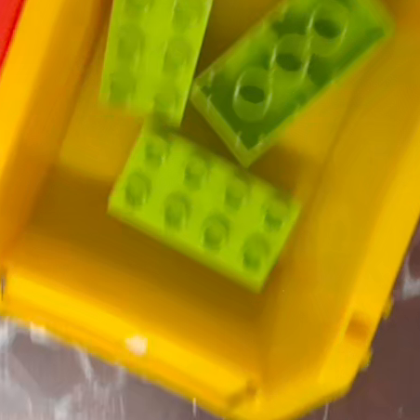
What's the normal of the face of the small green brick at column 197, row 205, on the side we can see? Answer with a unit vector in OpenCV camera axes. x=0.07, y=0.15, z=-0.99
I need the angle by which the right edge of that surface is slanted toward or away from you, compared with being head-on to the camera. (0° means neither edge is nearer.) 3 degrees away
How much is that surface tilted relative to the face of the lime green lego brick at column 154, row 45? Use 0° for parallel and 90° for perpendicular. 26 degrees
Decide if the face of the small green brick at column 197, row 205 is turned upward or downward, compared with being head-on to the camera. down
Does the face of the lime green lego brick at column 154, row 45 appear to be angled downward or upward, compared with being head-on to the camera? down
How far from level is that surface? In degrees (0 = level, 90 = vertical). 25 degrees
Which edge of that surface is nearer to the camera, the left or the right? right
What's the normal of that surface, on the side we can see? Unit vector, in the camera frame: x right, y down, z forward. x=-0.10, y=0.54, z=-0.84
